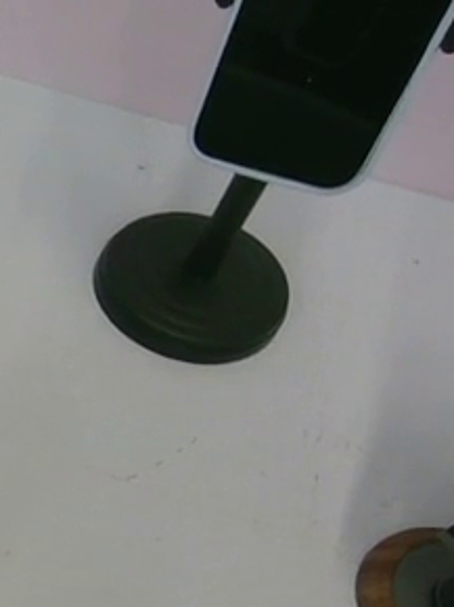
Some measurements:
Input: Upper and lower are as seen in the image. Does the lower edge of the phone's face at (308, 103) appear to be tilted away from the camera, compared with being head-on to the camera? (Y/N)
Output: Y
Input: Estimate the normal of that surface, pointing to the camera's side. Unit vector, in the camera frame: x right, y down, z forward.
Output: x=-0.20, y=0.50, z=-0.84
